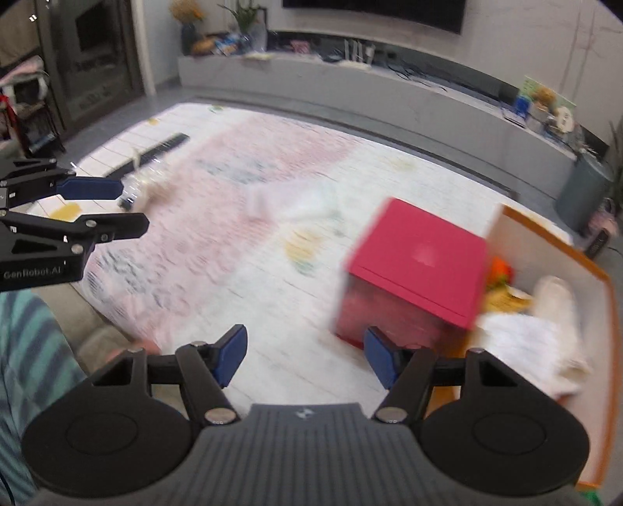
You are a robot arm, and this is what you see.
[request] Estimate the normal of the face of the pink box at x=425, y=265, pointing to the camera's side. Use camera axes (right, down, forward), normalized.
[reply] (0.03, -0.65, -0.76)
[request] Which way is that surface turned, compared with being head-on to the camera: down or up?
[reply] up
